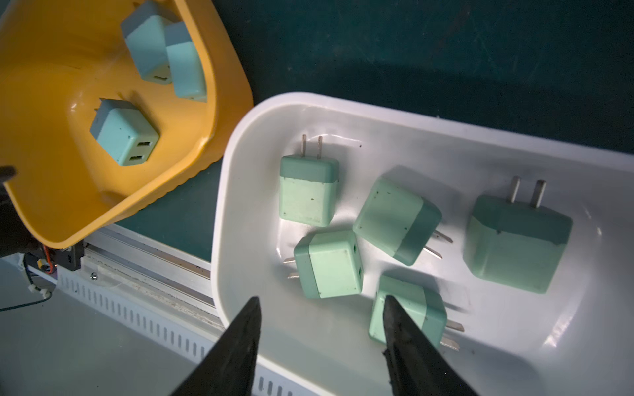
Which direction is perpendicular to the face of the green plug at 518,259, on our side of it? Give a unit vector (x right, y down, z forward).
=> (-0.26, 0.21, -0.94)
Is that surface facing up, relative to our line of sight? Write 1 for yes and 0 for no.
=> 0
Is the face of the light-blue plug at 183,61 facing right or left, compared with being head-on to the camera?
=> left
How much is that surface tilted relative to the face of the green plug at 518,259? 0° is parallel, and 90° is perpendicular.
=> 4 degrees
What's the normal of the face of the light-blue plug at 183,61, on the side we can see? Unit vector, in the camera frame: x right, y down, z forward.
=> (-0.20, 0.24, -0.95)
